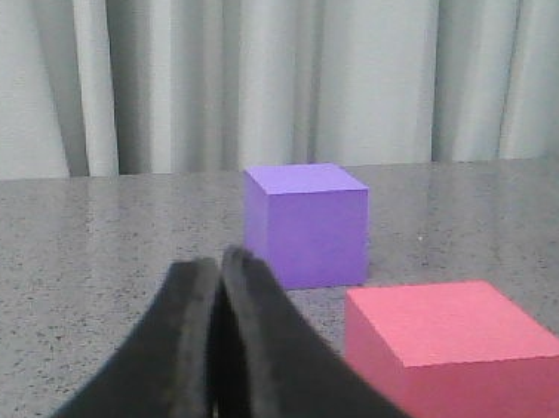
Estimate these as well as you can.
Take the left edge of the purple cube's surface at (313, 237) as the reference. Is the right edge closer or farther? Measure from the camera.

farther

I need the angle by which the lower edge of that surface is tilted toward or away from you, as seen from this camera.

22 degrees away

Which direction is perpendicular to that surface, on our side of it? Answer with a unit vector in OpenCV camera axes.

x=0.27, y=0.32, z=-0.91

